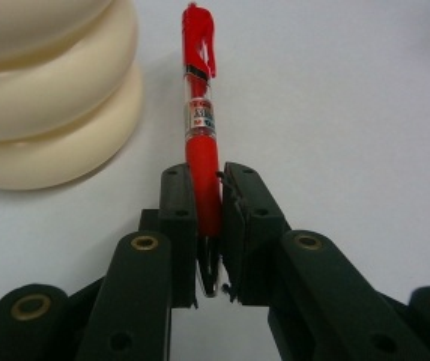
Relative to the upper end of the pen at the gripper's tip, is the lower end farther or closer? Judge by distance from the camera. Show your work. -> Ends: lower (x=213, y=295); upper (x=193, y=3)
Axis, upper to lower (right, down, forward): [0.07, 0.93, -0.36]
Result: Closer
